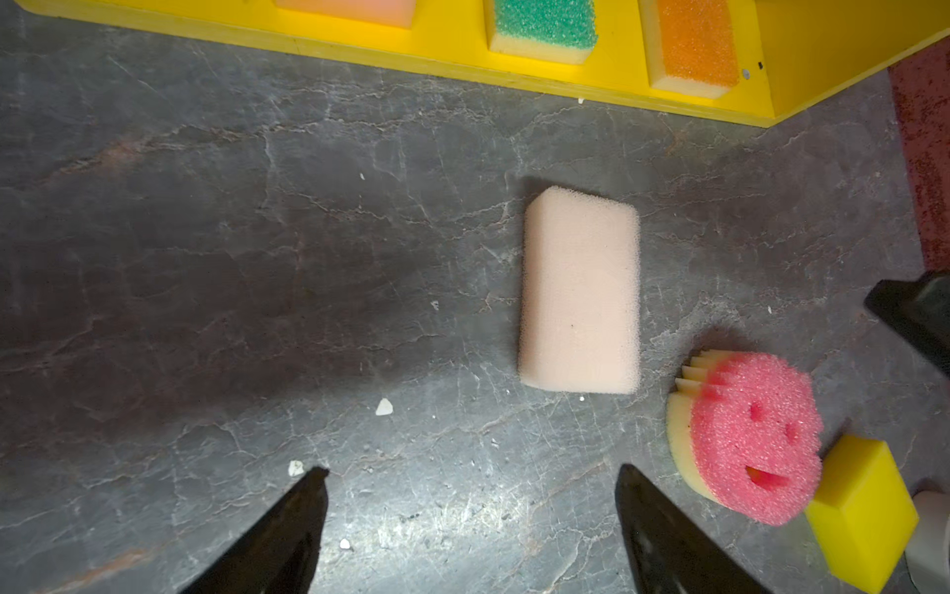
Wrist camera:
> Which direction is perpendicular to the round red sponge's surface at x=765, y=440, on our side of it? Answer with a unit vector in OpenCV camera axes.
x=0.30, y=-0.11, z=-0.95
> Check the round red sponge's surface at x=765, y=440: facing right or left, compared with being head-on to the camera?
right
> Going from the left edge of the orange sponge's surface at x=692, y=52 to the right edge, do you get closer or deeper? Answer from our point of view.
deeper
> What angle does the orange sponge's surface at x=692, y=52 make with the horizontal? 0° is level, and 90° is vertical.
5°
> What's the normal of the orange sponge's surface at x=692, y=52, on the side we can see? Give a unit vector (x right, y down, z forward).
x=0.26, y=-0.05, z=-0.96
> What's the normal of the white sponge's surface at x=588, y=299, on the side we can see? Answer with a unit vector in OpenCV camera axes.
x=0.28, y=-0.10, z=-0.95
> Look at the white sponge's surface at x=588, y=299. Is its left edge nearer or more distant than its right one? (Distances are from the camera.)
nearer
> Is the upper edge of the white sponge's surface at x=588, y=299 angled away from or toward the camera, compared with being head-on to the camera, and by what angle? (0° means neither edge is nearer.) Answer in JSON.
{"direction": "away", "degrees": 7}
